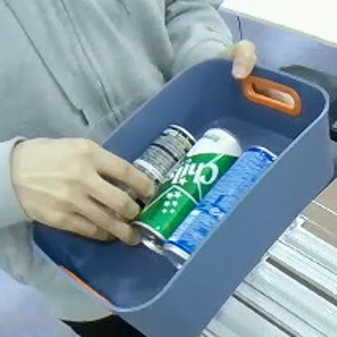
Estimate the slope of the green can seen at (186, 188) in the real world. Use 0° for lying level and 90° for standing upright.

2°

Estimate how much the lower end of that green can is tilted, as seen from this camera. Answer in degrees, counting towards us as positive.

26

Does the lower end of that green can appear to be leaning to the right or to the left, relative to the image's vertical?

left

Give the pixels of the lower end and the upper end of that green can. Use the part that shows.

(143, 243) and (231, 134)

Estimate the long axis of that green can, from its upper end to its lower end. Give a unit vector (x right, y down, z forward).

[-0.58, 0.69, -0.43]

